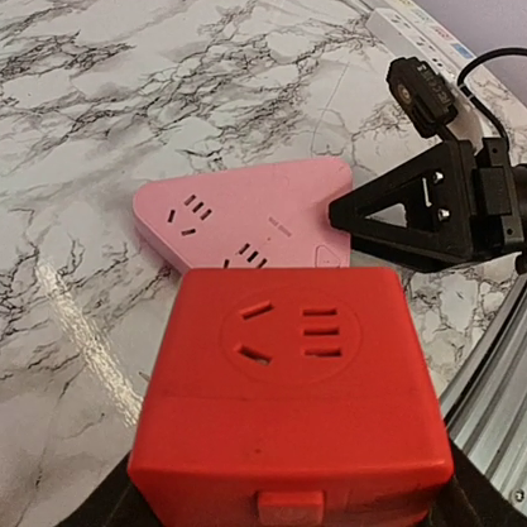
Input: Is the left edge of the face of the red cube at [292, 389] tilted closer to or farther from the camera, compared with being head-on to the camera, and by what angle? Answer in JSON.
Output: {"direction": "none", "degrees": 0}
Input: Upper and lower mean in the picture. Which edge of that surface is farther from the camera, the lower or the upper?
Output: The upper edge
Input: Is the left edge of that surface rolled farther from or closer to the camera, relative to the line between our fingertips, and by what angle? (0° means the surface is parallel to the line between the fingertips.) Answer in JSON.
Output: {"direction": "closer", "degrees": 1}
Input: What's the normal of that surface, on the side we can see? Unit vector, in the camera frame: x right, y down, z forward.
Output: [-0.04, -0.81, -0.58]
